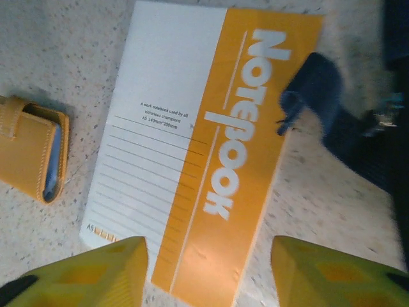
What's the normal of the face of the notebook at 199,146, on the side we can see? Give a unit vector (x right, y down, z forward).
(-0.38, -0.03, -0.93)
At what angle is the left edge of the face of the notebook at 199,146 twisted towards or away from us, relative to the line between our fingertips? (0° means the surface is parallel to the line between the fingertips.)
21° away
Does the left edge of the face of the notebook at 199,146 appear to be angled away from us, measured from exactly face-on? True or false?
True
